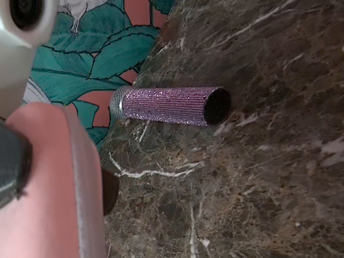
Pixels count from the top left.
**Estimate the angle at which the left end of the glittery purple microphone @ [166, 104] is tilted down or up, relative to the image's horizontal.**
3° up.

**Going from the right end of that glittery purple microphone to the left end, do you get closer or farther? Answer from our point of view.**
Farther.

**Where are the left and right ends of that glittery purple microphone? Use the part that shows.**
[110, 101] and [231, 108]

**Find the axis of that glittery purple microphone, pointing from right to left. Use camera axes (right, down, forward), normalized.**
x=-0.60, y=-0.15, z=0.78

